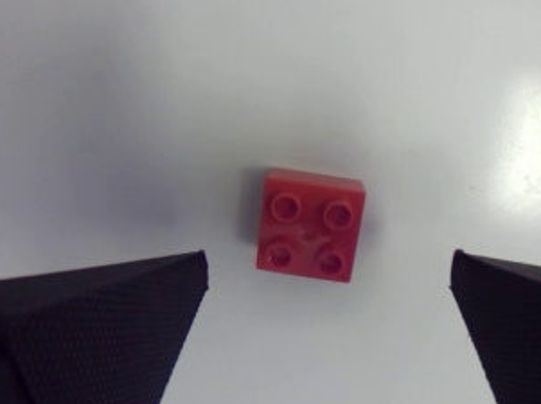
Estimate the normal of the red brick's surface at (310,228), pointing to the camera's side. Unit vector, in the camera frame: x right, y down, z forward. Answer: (-0.14, 0.22, -0.97)
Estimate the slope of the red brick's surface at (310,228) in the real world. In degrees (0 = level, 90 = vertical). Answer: 1°.
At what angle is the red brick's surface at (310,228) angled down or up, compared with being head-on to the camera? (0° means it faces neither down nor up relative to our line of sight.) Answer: Down by 17°.
